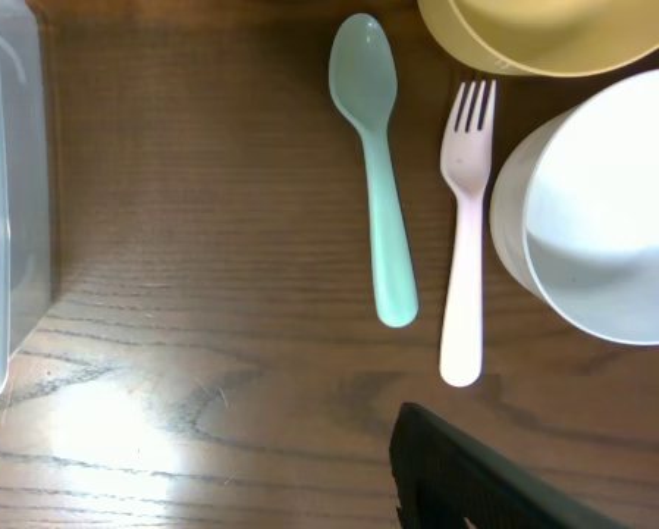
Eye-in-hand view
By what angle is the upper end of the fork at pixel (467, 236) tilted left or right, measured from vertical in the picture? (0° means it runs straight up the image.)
2 deg right
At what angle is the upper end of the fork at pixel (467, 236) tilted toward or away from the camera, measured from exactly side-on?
7 deg toward the camera
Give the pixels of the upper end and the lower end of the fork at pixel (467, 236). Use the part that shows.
(472, 81) and (460, 386)
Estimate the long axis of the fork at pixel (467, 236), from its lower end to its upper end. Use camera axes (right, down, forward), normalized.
[0.00, -0.99, -0.17]
